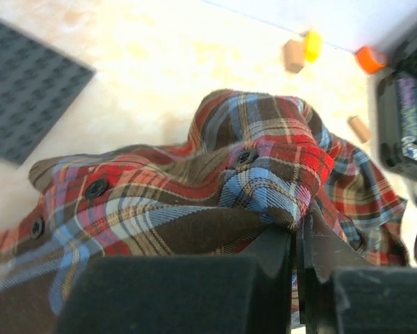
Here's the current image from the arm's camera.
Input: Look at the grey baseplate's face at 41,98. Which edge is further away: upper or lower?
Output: The upper edge
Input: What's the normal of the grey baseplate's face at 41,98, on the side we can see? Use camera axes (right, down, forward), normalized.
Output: (0.31, -0.28, -0.91)
